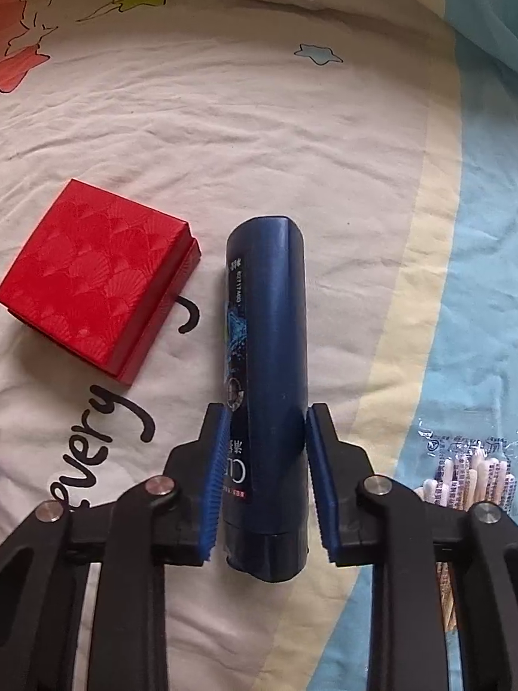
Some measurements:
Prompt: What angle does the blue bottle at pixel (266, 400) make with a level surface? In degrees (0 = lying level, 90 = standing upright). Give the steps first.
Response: Ends: lower (272, 583); upper (260, 215)
Axis, upper to lower (right, down, forward): [0.03, 0.99, -0.13]
Up: [0.01, -0.20, -0.98]
Result: 4°

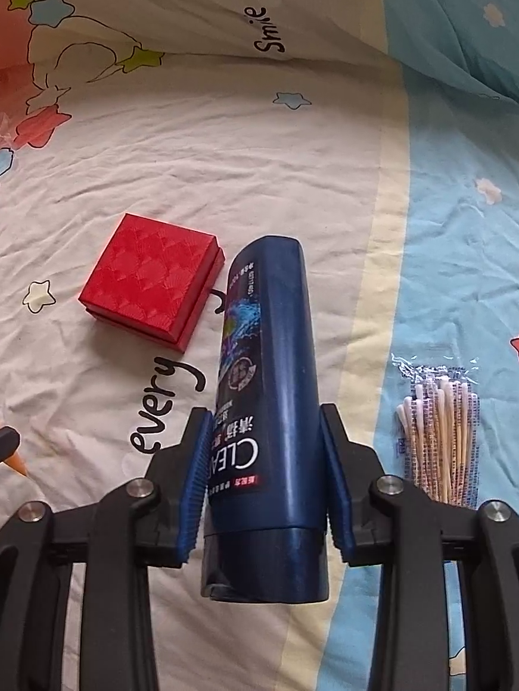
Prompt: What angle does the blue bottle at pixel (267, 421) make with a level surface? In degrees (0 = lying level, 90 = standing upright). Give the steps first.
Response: Ends: lower (270, 603); upper (264, 235)
Axis, upper to lower (right, down, forward): [0.00, 0.80, -0.60]
Up: [-0.04, -0.27, -0.96]
Result: 21°

